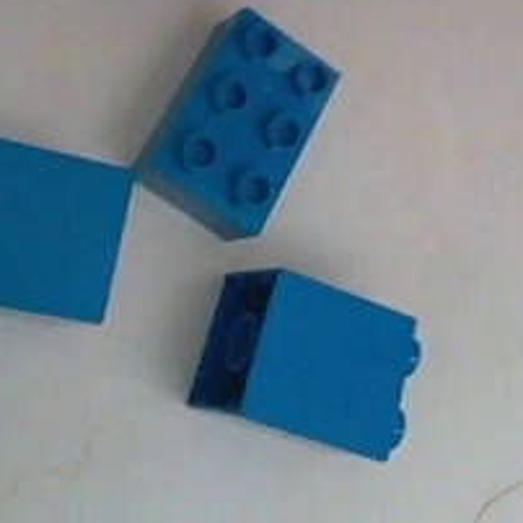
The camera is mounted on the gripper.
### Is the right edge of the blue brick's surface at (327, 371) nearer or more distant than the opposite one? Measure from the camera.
more distant

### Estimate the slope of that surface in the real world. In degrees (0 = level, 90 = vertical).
2 deg

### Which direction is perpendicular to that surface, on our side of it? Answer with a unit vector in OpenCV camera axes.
[0.42, -0.01, -0.91]

